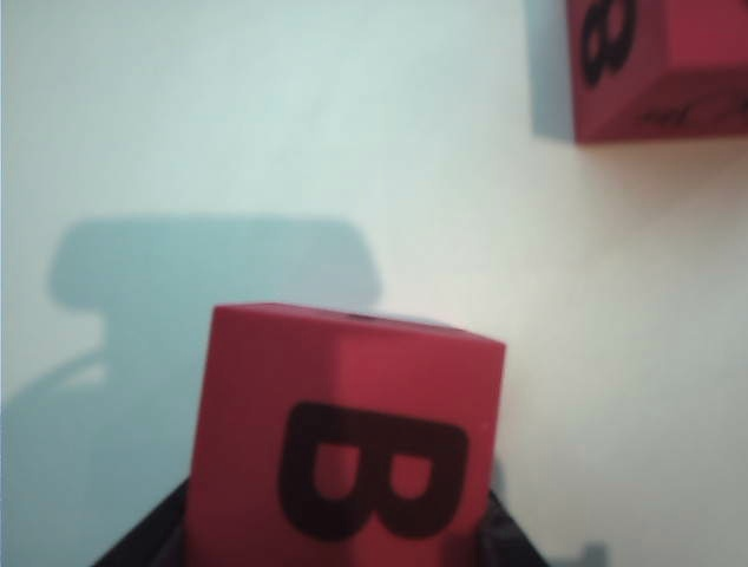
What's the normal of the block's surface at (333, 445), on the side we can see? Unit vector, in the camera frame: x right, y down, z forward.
[-0.03, -0.03, -1.00]

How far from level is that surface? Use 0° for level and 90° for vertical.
3 deg

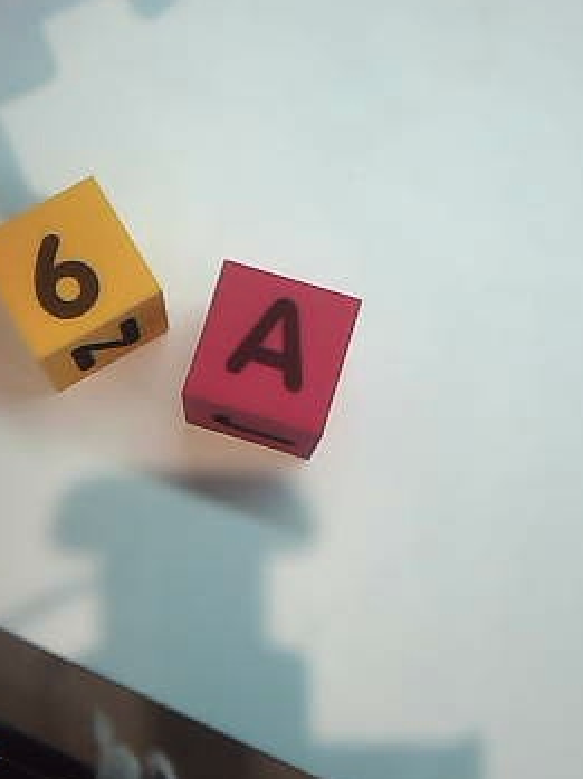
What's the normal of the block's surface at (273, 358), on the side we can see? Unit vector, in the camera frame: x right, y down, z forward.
[0.08, -0.22, -0.97]

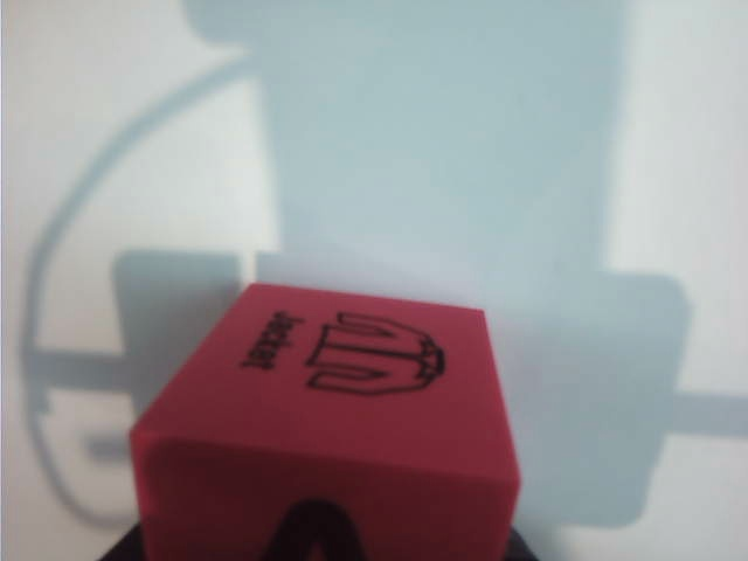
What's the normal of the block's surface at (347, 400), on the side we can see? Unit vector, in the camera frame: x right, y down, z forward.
[0.10, -0.92, -0.39]

